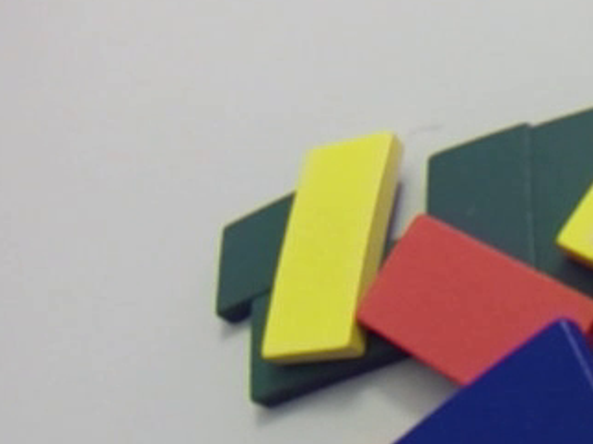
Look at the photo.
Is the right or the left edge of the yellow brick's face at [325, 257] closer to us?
The right edge.
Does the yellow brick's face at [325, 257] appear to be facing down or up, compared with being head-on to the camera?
Up.
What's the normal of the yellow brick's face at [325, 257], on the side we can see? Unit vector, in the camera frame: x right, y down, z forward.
(-0.60, -0.41, -0.69)
